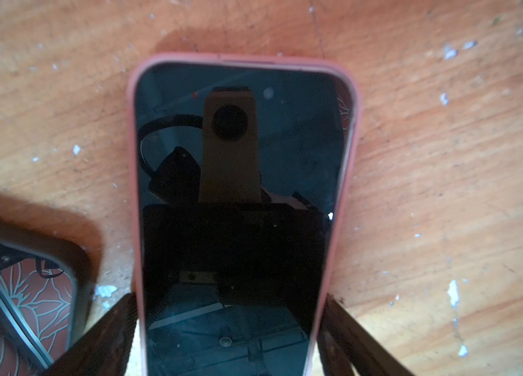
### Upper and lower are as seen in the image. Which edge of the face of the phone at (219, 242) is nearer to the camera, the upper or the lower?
The upper edge

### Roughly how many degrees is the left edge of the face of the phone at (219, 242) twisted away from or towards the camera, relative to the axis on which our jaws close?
1° away from the camera

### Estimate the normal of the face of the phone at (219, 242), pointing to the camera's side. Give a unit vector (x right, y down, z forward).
x=0.16, y=0.20, z=-0.97

